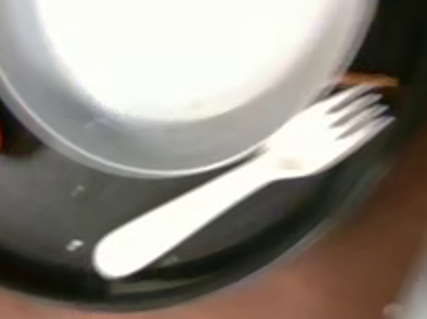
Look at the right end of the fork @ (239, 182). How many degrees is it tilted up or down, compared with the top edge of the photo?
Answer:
up by 31 degrees
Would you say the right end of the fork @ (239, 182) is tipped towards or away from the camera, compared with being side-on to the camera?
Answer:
towards
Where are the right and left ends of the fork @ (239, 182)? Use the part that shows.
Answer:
(380, 97) and (96, 269)
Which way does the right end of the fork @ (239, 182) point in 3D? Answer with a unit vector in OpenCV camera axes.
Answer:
(0.78, -0.49, -0.39)
